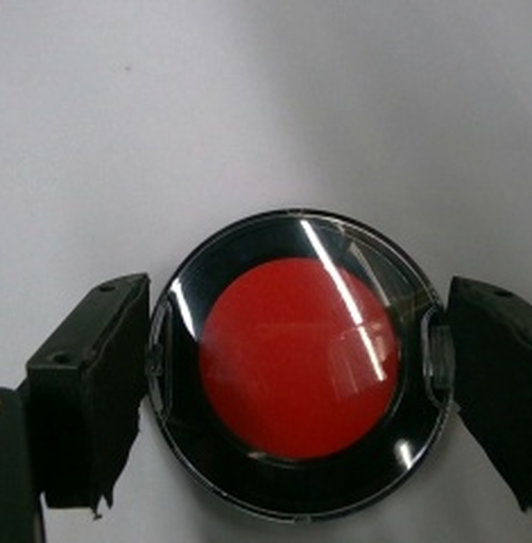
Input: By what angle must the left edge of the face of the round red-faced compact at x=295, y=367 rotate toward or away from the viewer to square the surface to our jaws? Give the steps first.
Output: Normal (right, down, forward): (0.01, -0.16, -0.99)
Line between the fingertips: (1.00, 0.01, 0.04)
Result: Turn it 2 deg toward the viewer
